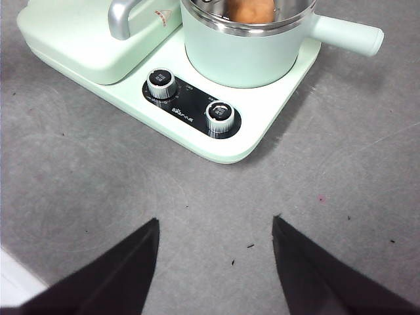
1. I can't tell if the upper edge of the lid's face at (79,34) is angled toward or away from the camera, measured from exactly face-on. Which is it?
Away from the camera.
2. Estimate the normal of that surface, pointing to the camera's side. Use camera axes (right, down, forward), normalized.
x=-0.02, y=-0.42, z=-0.91
